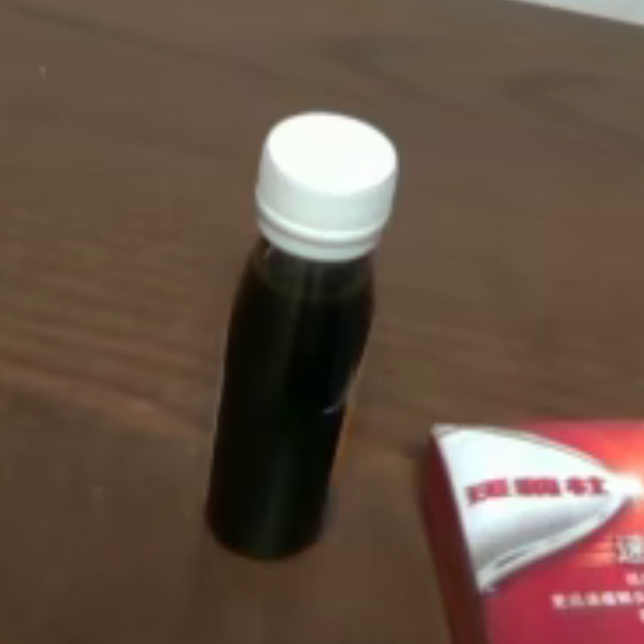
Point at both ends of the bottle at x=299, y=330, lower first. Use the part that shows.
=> x=257, y=557 and x=339, y=116
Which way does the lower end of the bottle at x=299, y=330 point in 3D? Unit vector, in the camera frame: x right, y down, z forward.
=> x=-0.15, y=0.75, z=0.64
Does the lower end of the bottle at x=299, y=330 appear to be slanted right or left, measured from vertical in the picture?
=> Left
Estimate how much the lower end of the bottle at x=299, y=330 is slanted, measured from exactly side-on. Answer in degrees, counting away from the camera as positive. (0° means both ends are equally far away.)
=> 42
